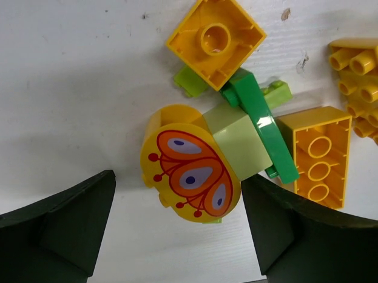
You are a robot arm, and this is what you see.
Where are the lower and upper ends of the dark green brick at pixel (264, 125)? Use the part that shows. (293, 181) and (235, 71)
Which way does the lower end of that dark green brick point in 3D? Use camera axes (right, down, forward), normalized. x=0.53, y=0.77, z=0.36
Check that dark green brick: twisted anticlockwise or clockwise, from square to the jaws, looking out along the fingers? Anticlockwise
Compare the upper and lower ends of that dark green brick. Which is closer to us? Upper
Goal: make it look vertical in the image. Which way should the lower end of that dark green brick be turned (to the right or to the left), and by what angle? Turn it 28 deg left
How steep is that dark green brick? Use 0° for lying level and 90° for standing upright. 2 deg
